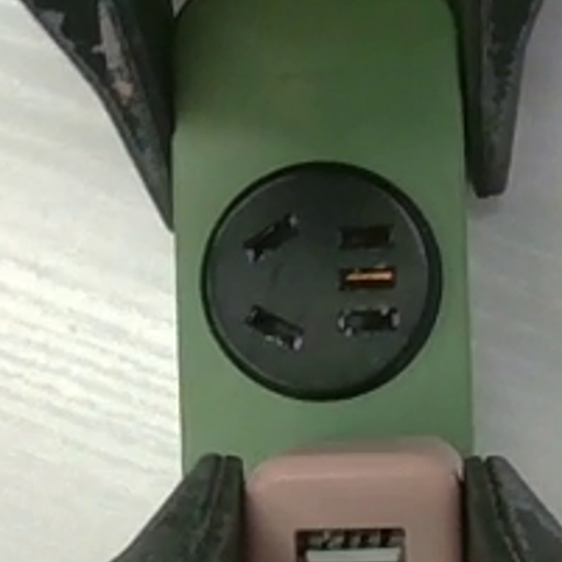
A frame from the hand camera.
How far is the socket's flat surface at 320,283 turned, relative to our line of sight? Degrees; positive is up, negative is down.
1
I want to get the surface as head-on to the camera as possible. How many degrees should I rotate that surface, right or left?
turn it 7° right
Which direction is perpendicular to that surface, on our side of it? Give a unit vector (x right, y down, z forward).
[-0.15, -0.01, -0.99]
